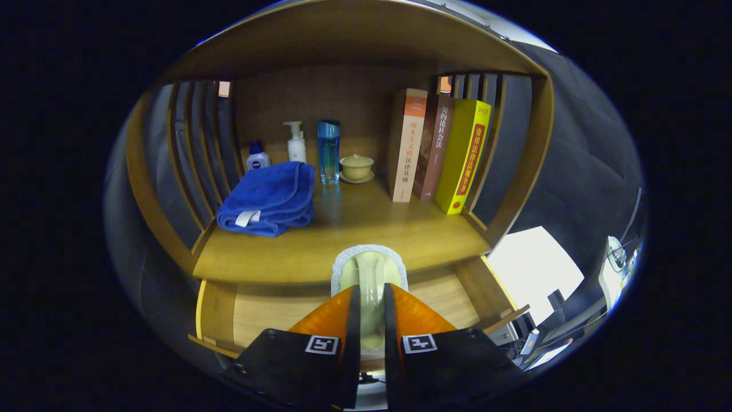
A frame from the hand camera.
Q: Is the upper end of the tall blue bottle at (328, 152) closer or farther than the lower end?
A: closer
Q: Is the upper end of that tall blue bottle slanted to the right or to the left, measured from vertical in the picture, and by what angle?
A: to the left by 2°
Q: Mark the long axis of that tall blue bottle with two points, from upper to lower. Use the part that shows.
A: (328, 120) and (330, 184)
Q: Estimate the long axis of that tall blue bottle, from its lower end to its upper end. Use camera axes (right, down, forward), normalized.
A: [0.05, -0.81, -0.59]
